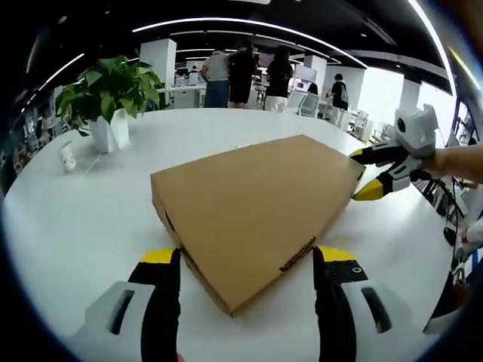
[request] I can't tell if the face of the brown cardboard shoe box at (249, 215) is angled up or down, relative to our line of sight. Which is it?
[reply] Up.
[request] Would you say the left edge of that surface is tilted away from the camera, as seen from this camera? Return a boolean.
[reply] False
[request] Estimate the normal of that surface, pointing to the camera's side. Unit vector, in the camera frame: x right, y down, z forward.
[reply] [0.08, -0.79, -0.61]
